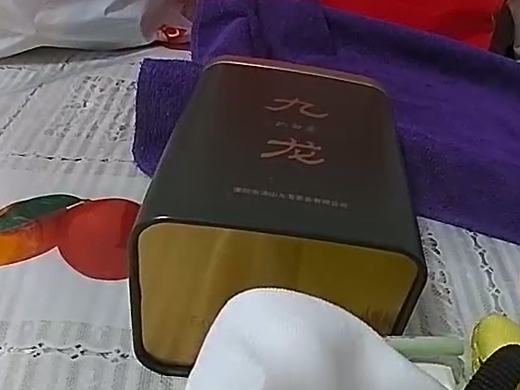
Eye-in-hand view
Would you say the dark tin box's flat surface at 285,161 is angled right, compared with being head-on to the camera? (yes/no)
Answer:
yes
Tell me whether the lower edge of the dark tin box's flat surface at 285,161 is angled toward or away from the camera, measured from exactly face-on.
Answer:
toward
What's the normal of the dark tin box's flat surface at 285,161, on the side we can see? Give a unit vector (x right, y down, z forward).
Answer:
x=0.12, y=-0.81, z=-0.57
